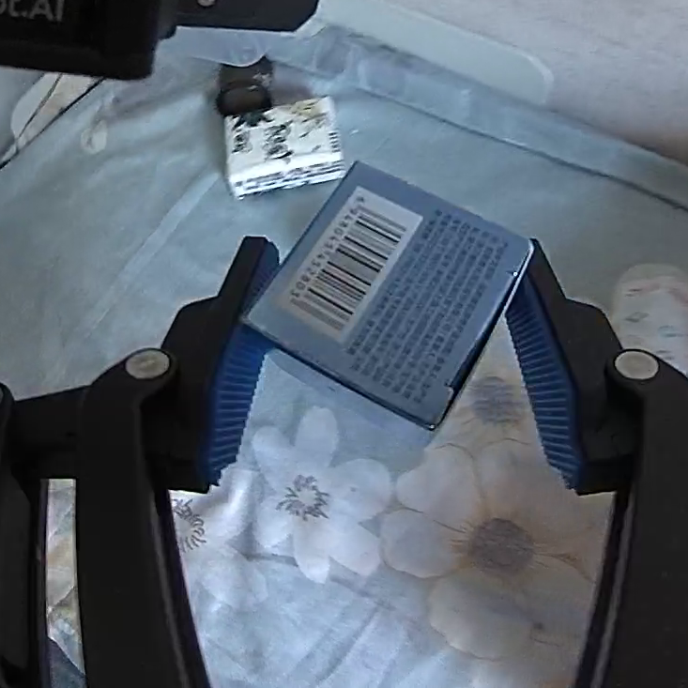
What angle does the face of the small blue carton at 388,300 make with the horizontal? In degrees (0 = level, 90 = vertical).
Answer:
5 degrees
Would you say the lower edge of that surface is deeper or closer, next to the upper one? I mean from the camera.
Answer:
Closer
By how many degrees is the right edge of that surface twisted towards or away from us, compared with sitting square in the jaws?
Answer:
Away by 1 degree
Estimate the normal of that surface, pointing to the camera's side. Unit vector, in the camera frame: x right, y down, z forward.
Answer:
x=-0.05, y=-0.30, z=-0.95
